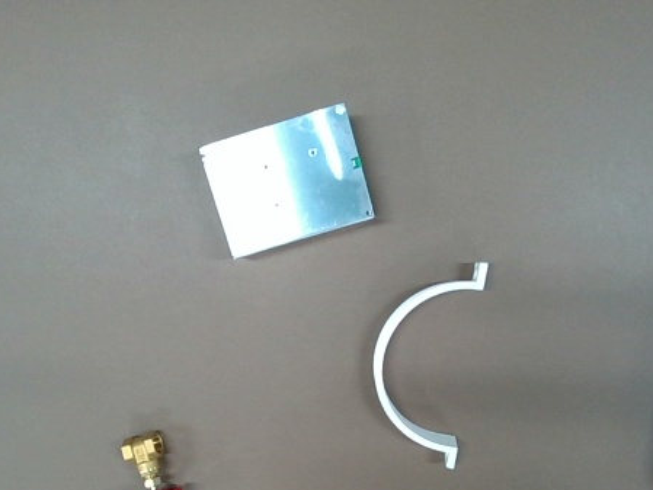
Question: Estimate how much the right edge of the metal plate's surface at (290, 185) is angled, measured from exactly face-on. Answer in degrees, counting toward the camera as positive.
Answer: 5

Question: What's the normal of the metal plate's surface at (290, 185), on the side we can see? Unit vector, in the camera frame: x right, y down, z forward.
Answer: (-0.02, 0.03, -1.00)

